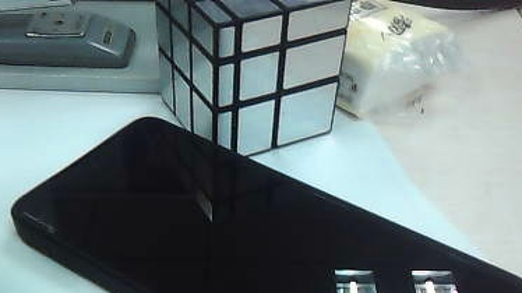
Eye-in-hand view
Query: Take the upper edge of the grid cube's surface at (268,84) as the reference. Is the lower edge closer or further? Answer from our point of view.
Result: further
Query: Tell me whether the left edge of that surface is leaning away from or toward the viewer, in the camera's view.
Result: toward
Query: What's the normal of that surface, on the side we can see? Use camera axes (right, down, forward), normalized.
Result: x=0.48, y=0.50, z=-0.72
